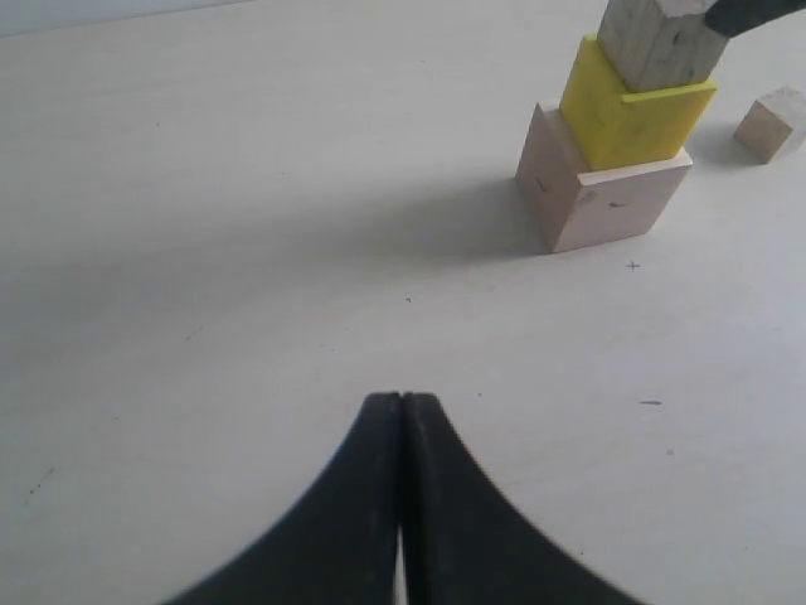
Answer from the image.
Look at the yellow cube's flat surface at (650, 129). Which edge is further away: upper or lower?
lower
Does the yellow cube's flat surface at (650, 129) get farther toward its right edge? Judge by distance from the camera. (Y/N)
Y
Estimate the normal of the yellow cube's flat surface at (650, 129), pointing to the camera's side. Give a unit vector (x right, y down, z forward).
x=0.22, y=0.84, z=-0.49
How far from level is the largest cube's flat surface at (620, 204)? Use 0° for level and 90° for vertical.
90°
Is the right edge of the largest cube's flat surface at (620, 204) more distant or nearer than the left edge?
more distant
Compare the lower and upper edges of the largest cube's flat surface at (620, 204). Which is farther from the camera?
lower
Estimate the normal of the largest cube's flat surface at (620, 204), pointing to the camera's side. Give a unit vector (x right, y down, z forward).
x=0.26, y=0.84, z=-0.47
